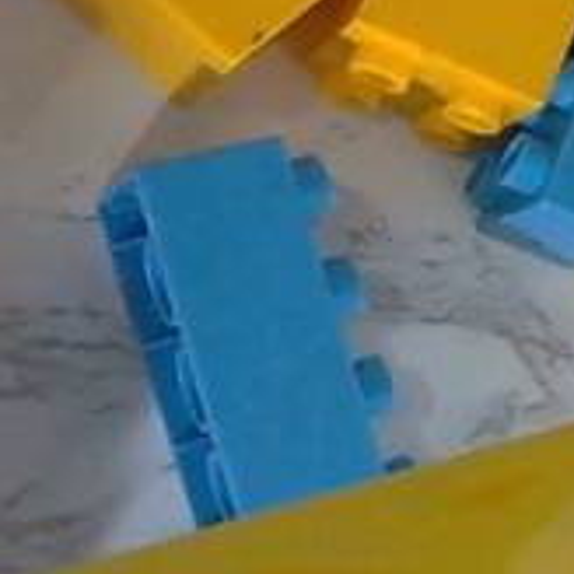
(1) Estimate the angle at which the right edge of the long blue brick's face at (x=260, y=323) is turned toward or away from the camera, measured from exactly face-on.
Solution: 11 deg away from the camera
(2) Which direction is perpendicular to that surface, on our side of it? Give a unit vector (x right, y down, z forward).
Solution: [0.20, -0.10, -0.98]
